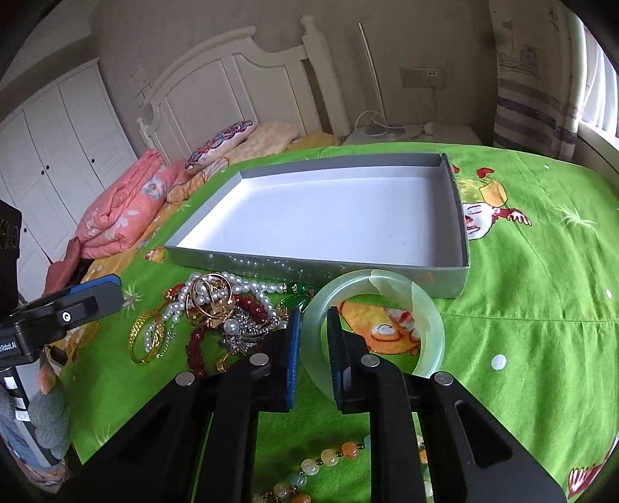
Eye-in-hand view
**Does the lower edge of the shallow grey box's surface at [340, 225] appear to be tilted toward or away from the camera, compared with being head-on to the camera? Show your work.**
Normal (right, down, forward): [-0.29, -0.70, -0.66]
Result: toward

